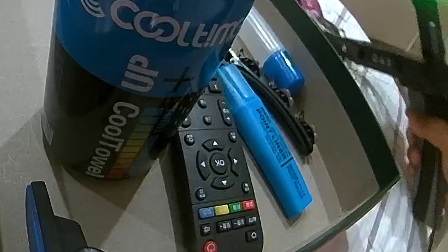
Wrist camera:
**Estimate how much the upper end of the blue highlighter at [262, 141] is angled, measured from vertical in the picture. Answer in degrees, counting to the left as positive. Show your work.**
Ends: upper [222, 65]; lower [294, 220]
Result: 25

